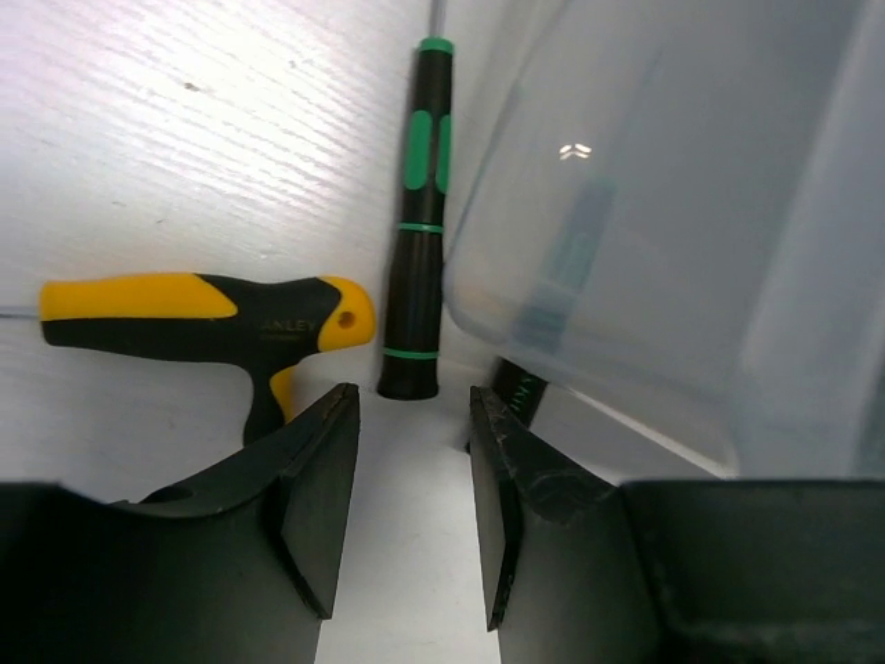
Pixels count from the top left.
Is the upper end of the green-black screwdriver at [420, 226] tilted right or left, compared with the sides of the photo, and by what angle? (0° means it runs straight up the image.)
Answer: 5° right
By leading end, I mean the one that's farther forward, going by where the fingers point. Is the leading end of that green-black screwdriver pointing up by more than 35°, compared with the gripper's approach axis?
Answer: yes
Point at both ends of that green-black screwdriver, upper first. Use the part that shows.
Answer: [437, 31] and [404, 400]
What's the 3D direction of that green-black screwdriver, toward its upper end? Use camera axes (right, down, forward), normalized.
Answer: [0.09, -0.99, -0.08]
